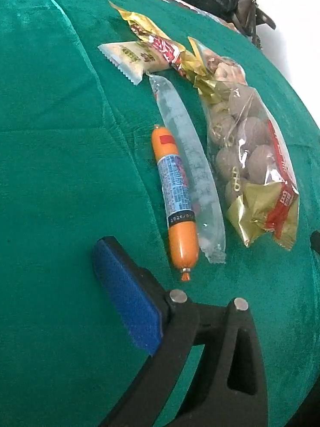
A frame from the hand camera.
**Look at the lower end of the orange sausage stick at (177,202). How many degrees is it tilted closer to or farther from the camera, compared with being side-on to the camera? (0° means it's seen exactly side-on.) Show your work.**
Ends: lower (185,281); upper (159,125)
Axis, upper to lower (right, down, forward): x=0.15, y=0.91, z=-0.40
Result: 27 degrees closer to the camera.

